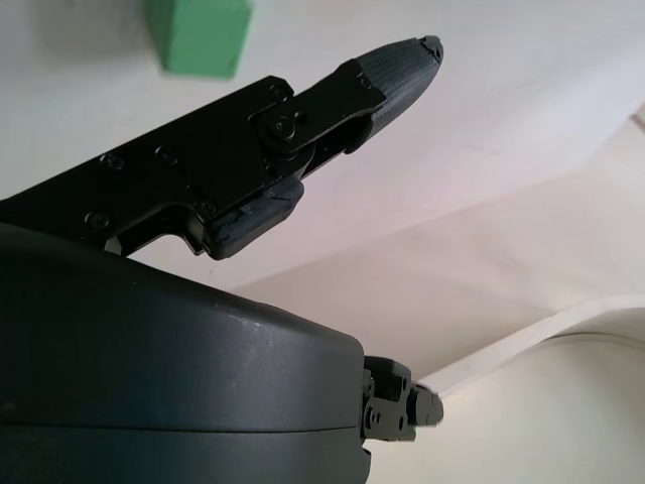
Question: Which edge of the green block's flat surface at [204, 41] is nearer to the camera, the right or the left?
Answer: left

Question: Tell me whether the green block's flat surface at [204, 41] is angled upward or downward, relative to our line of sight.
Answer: down

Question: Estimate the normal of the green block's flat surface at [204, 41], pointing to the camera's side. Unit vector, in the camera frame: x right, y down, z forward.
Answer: x=0.35, y=0.77, z=-0.53

